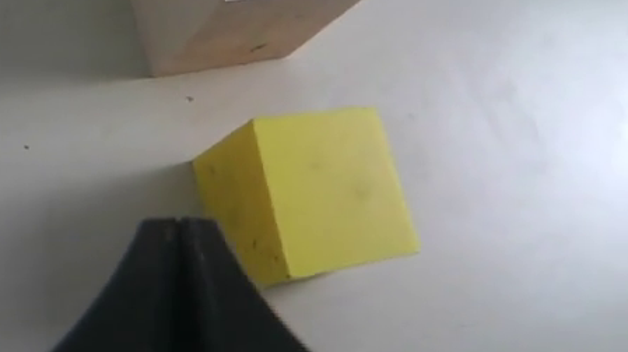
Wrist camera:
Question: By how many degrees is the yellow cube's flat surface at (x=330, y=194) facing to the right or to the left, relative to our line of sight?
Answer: 35 deg to the right

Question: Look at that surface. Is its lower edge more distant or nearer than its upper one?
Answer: nearer

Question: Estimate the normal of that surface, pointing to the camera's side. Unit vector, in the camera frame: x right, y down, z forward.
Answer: [0.54, -0.25, -0.81]

